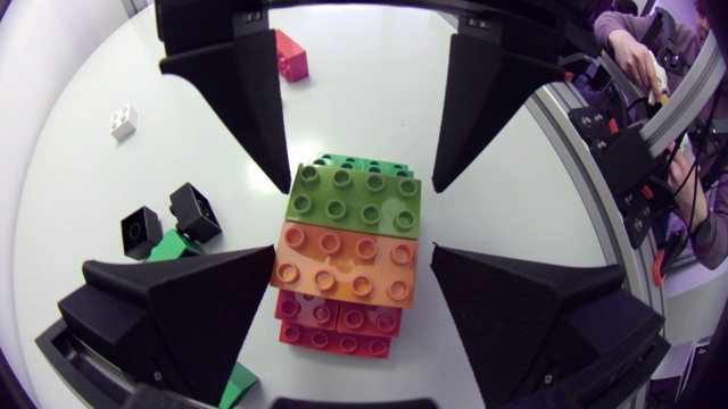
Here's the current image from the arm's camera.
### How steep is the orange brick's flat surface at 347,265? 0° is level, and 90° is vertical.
1°

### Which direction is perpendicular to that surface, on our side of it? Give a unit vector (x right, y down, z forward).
(0.08, -0.36, -0.93)

